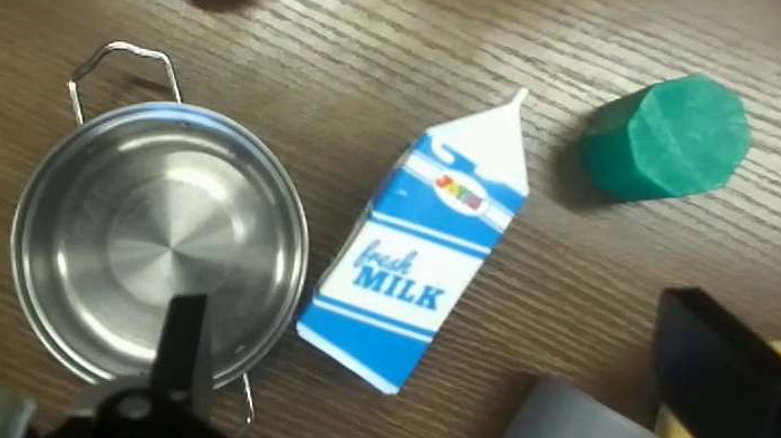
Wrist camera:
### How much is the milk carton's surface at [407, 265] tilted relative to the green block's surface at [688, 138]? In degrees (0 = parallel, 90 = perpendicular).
10 degrees.

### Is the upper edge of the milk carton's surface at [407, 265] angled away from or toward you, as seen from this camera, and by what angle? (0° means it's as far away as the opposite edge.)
9 degrees toward.

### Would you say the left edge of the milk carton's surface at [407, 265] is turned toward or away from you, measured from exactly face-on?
Toward.

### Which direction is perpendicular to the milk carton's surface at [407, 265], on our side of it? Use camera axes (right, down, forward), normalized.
x=0.19, y=0.09, z=-0.98

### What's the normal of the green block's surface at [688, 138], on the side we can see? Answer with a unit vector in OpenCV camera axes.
x=0.05, y=-0.01, z=-1.00

